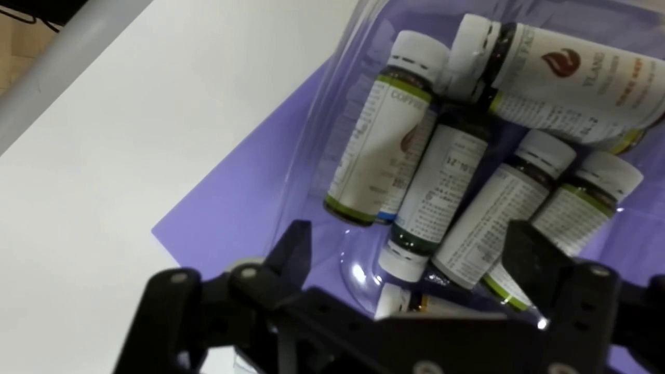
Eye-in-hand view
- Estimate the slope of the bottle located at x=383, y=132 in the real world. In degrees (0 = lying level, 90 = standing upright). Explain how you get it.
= Ends: lower x=347, y=221; upper x=422, y=34
Axis, upper to lower (right, down, forward): x=-0.35, y=0.92, z=0.18
Up: x=-0.17, y=0.11, z=-0.98
Result: 1 deg.
